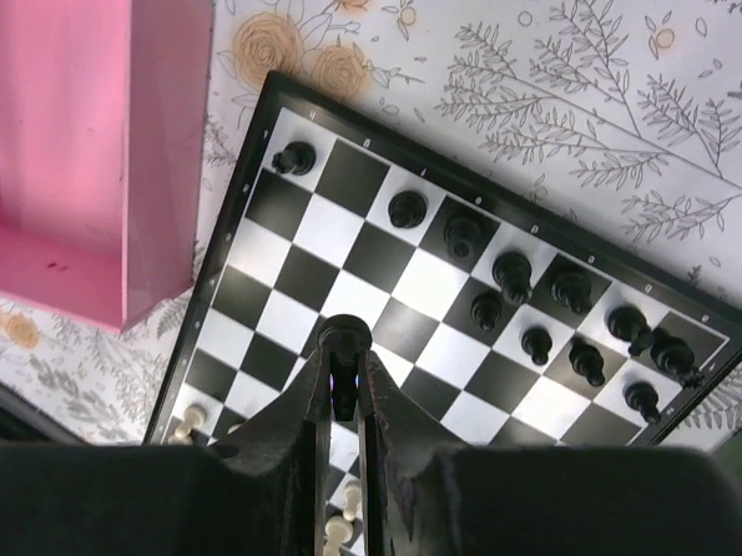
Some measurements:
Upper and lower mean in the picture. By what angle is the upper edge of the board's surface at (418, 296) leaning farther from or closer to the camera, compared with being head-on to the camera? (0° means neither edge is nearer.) Closer by 20°
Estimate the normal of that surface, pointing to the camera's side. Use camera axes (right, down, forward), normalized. (-0.19, 0.31, -0.93)
